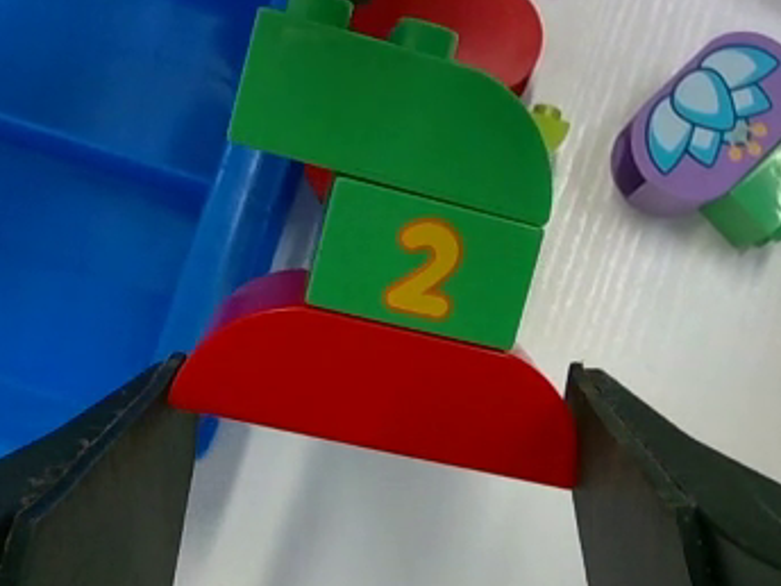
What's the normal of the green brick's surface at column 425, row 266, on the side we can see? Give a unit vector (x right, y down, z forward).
x=0.08, y=0.20, z=-0.98

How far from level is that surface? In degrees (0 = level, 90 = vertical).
17°.

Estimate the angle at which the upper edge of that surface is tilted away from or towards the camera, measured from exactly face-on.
10° towards.

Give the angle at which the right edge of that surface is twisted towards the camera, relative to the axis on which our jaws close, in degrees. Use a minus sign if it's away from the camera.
-6

